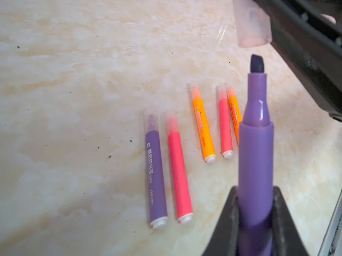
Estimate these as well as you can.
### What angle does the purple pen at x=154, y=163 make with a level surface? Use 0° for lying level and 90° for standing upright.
2°

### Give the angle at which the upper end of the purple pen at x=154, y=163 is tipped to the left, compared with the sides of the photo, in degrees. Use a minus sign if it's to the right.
4

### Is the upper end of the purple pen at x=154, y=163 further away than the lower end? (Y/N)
Y

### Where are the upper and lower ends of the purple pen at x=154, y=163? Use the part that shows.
x=149, y=106 and x=159, y=227

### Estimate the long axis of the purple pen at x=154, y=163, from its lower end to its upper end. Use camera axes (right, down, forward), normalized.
x=-0.14, y=-0.83, z=0.54

